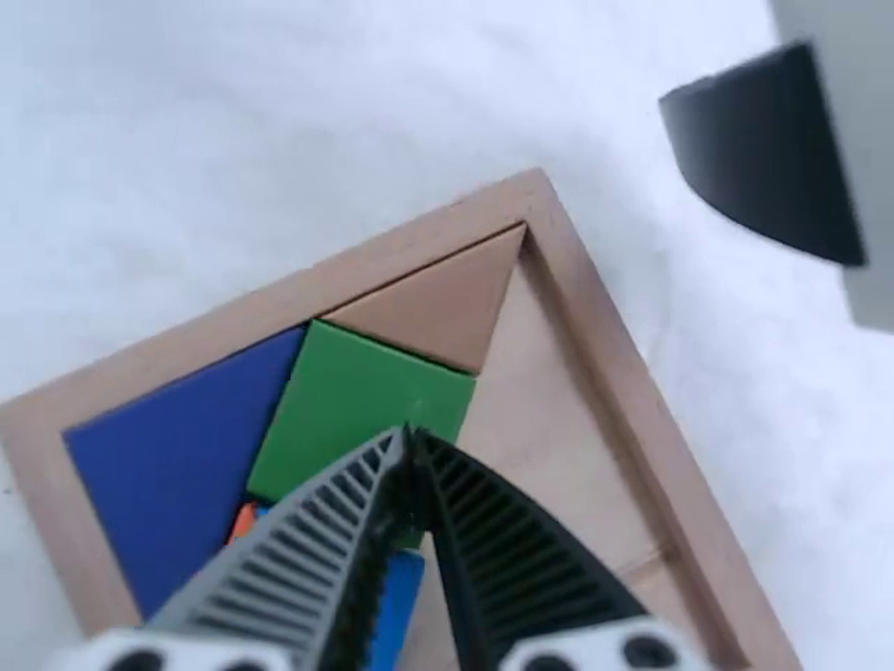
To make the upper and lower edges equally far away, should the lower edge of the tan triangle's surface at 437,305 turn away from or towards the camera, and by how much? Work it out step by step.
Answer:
Normal (right, down, forward): x=0.11, y=-0.19, z=-0.97
Result: Turn it 14° away from the camera.
